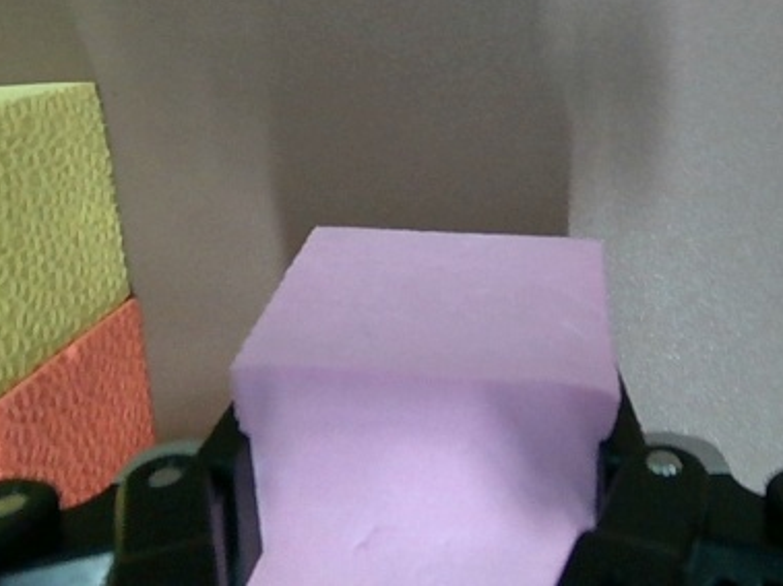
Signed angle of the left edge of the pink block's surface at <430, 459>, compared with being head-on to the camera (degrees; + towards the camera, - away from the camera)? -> -7
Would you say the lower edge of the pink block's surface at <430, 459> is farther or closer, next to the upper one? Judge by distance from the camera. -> farther
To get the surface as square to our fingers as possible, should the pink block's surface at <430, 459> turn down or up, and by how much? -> turn it 3° up
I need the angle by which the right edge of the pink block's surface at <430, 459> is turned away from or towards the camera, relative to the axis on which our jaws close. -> 2° towards the camera
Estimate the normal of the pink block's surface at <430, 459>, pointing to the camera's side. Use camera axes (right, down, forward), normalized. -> [-0.15, 0.41, -0.90]
